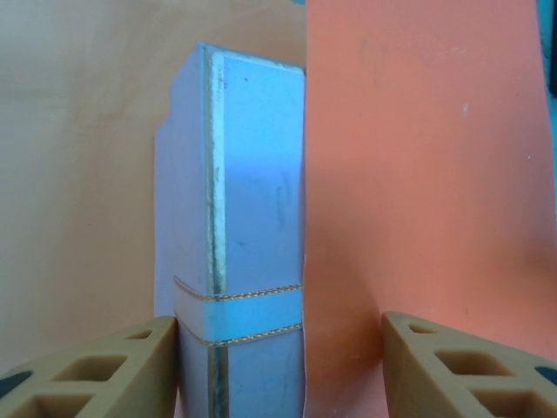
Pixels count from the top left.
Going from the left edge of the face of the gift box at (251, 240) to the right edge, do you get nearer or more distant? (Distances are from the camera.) more distant
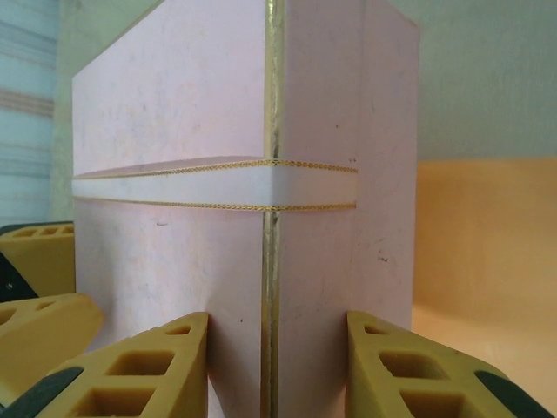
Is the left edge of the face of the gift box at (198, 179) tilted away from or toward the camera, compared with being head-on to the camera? away from the camera
